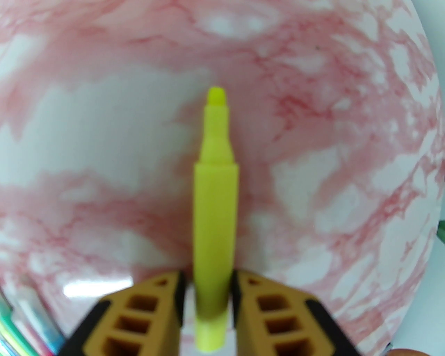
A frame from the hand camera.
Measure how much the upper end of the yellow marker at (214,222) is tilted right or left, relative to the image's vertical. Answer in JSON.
{"direction": "right", "degrees": 2}

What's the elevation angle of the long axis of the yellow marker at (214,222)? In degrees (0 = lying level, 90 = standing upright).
3°

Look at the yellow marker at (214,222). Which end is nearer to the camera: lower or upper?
upper

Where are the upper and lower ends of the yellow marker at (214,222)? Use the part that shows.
(217,87) and (210,352)

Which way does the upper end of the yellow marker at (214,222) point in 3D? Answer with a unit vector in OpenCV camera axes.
[0.03, -0.99, -0.14]

